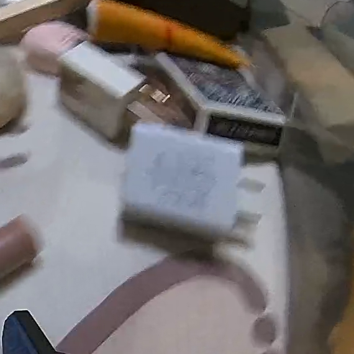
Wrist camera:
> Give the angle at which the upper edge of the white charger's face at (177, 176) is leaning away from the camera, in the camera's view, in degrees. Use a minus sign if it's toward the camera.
11
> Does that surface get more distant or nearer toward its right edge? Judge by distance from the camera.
More distant
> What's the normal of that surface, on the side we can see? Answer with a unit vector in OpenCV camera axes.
[0.15, -0.18, -0.97]
